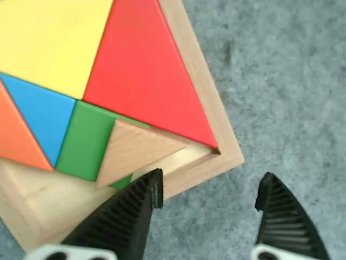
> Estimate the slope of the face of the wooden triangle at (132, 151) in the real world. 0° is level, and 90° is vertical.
3 degrees
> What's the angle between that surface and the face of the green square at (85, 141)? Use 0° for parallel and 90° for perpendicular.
3 degrees
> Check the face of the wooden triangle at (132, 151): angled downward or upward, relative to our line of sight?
down
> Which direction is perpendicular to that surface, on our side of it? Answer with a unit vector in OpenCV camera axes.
x=0.12, y=0.23, z=-0.97
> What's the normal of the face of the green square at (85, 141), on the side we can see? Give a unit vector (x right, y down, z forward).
x=0.10, y=0.19, z=-0.98
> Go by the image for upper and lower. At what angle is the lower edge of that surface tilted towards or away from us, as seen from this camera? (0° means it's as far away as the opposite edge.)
away by 14 degrees
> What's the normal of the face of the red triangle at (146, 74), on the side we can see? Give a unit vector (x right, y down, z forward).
x=0.12, y=0.19, z=-0.97
